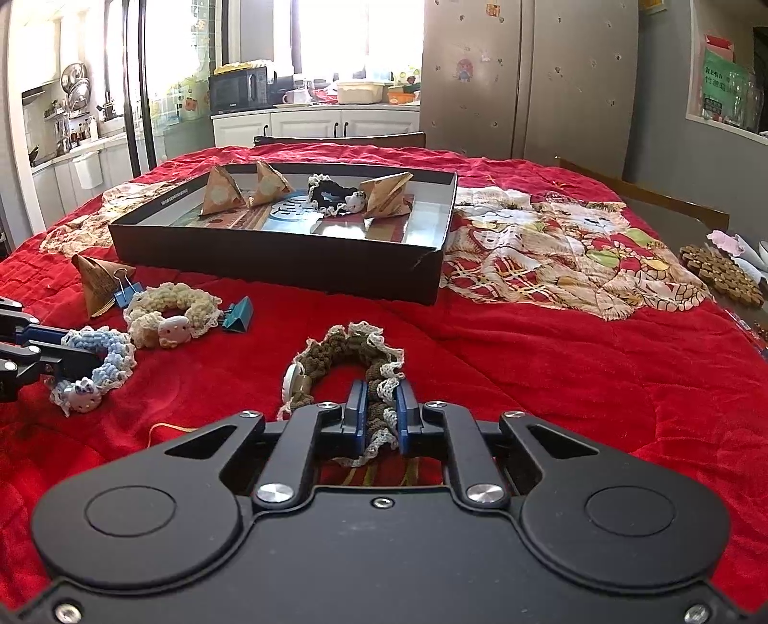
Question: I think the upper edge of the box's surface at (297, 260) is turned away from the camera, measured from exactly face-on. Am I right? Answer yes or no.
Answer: no

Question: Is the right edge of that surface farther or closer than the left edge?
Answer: closer

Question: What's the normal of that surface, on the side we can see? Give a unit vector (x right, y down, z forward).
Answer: (-0.23, 0.55, -0.80)

